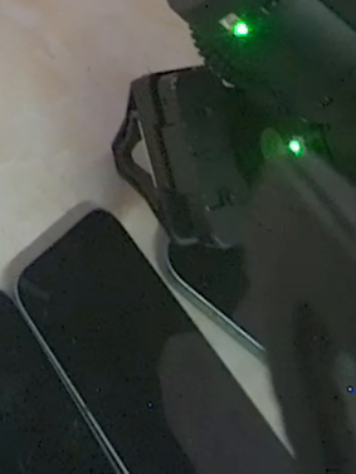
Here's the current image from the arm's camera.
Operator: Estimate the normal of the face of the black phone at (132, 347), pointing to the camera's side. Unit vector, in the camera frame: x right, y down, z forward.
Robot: (0.47, -0.35, -0.81)
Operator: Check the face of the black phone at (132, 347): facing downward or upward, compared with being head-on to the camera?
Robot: Up
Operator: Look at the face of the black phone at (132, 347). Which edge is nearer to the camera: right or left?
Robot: Left
